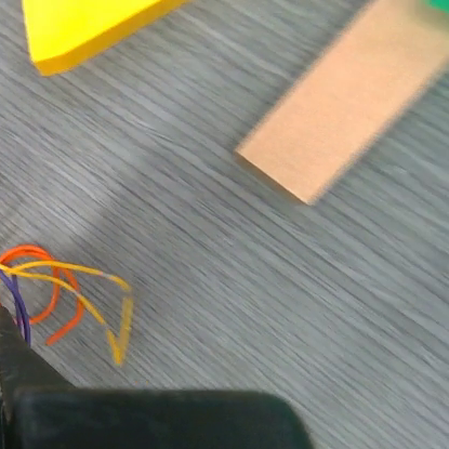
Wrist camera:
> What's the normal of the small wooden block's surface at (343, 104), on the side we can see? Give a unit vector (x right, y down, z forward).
x=0.13, y=-0.02, z=-0.99
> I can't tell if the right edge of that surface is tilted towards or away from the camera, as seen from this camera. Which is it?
away from the camera
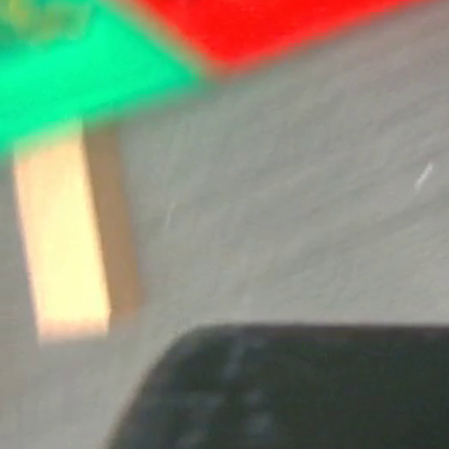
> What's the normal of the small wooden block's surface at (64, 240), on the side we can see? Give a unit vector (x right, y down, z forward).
x=-0.62, y=0.13, z=-0.77
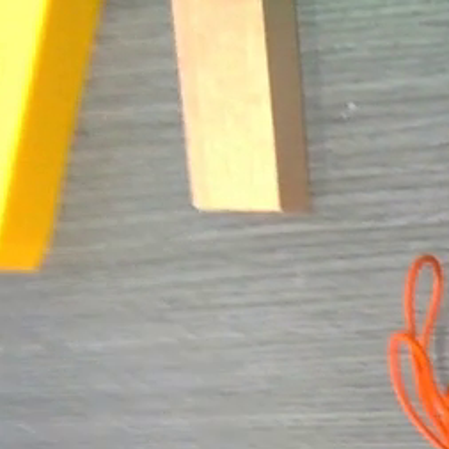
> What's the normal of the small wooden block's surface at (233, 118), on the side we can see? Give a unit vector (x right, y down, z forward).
x=-0.64, y=-0.03, z=-0.76
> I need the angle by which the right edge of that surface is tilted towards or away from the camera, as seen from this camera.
39 deg towards the camera
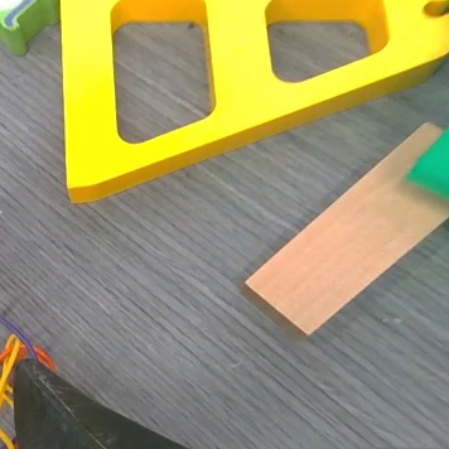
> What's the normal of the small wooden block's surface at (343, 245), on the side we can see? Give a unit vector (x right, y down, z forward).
x=0.10, y=-0.35, z=-0.93
